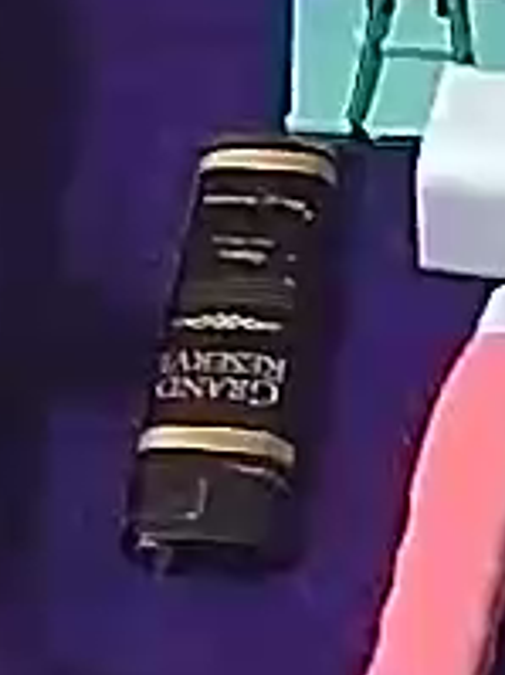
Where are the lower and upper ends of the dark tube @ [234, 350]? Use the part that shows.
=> [193, 572] and [277, 129]
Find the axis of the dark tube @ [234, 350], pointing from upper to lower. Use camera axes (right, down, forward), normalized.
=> x=-0.14, y=0.78, z=-0.60
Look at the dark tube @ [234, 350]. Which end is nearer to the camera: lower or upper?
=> lower
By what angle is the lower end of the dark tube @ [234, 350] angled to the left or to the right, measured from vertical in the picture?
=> left by 11°
